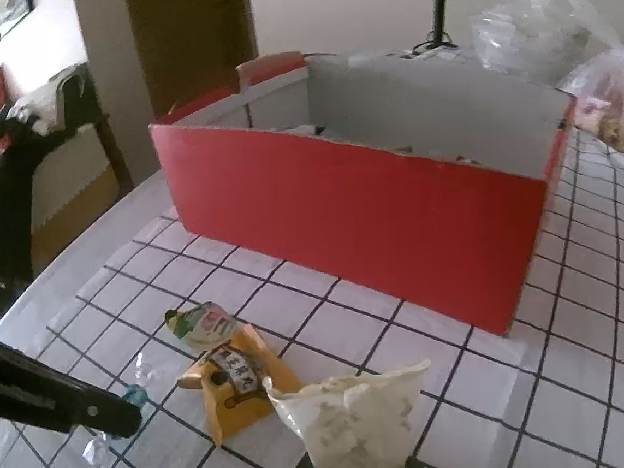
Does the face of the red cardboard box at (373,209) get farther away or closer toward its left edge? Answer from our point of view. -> Farther away.
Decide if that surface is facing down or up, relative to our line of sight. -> Down.
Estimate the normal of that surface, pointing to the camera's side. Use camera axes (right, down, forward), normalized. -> (-0.54, 0.60, -0.59)
